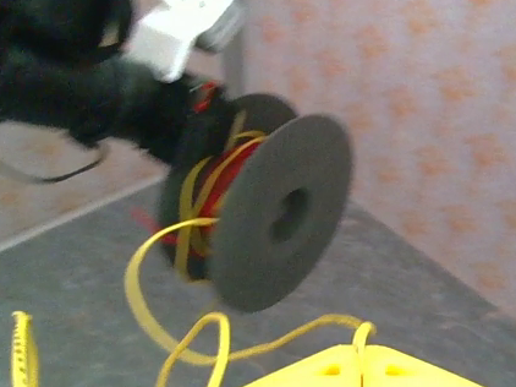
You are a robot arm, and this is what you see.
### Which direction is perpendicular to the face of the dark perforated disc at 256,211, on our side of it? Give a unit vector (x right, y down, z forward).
[0.70, 0.37, -0.61]

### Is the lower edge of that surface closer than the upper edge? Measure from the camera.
Nope

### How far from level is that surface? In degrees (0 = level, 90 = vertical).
83 deg

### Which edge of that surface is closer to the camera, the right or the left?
The left edge

